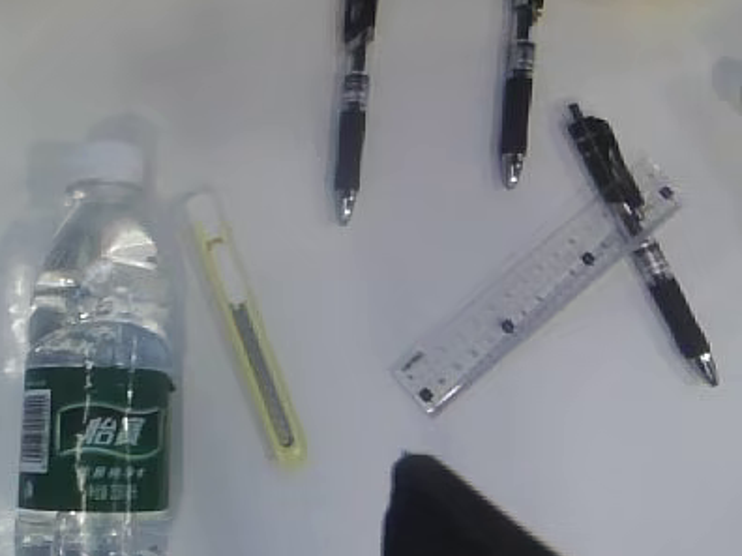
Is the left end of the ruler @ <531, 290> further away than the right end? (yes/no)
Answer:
no
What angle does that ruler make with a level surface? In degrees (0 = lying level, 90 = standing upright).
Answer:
2°
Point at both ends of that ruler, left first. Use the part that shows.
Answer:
<412, 397> and <662, 173>
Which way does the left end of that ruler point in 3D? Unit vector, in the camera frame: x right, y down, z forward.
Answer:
x=-0.70, y=0.63, z=-0.33
